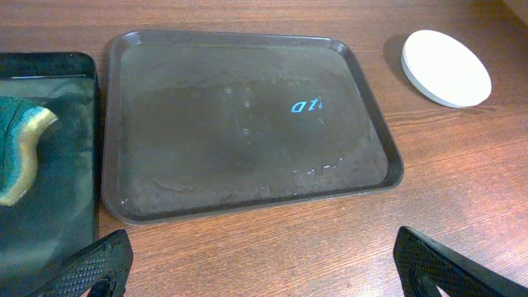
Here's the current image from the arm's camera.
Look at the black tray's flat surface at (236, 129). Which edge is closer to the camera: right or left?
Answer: the left edge
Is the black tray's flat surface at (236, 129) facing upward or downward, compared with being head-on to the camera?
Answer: upward
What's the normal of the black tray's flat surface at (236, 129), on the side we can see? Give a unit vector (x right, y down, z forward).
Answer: x=0.22, y=-0.46, z=-0.86
